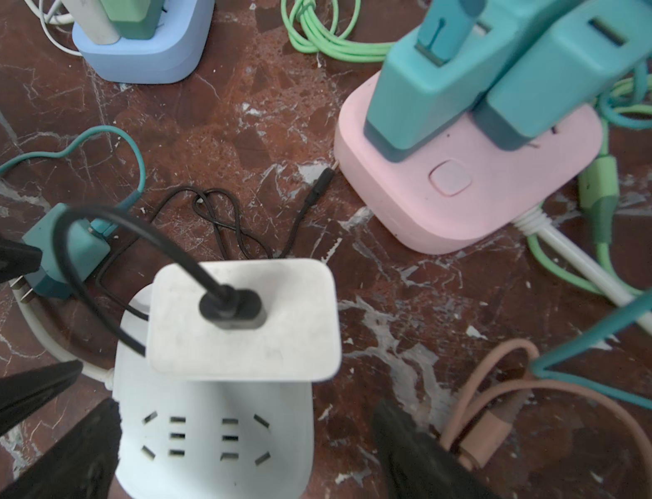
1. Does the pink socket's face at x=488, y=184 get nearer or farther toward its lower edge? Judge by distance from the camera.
nearer
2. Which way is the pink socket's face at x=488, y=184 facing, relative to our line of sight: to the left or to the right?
right
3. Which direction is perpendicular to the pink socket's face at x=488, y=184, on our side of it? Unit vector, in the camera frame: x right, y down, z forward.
(0.09, -0.24, -0.97)
